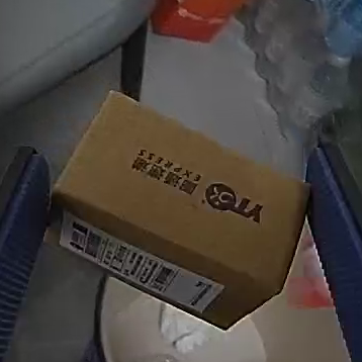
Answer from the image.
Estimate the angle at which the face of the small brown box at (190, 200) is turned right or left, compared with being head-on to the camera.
14 deg right.
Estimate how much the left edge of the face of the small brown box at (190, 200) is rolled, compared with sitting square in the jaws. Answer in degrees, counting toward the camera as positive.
11
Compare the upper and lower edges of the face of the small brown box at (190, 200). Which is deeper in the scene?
Upper.
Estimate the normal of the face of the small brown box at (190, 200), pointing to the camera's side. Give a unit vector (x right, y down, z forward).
(0.22, -0.36, -0.91)
